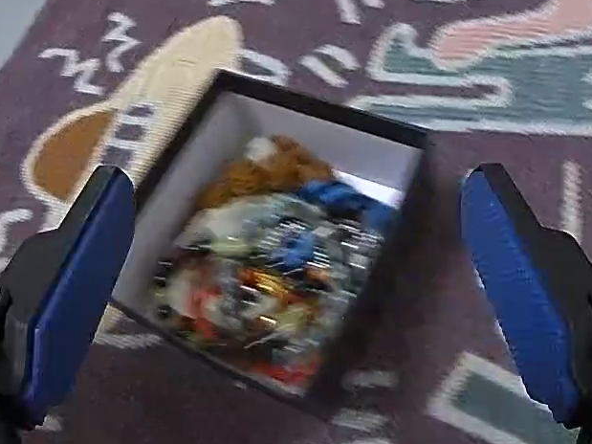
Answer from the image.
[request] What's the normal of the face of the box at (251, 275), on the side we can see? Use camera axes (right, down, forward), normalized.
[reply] (-0.32, -0.25, -0.91)
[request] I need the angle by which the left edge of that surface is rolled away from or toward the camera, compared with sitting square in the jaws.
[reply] Away from the camera by 19°
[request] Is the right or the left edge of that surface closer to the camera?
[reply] The right edge
